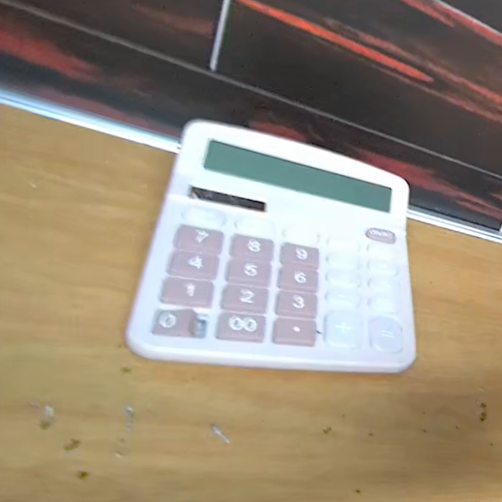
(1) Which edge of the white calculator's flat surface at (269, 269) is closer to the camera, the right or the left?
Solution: left
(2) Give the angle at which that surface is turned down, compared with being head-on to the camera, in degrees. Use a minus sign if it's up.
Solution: -44
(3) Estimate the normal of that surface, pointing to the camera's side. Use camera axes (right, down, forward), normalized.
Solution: (0.17, -0.70, -0.69)
